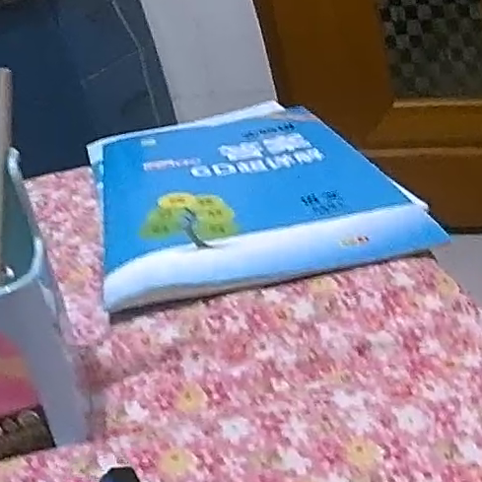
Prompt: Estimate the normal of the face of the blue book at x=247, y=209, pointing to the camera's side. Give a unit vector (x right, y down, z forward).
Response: x=-0.08, y=-0.89, z=-0.45

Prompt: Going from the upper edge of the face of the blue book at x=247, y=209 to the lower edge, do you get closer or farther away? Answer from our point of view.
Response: Closer.

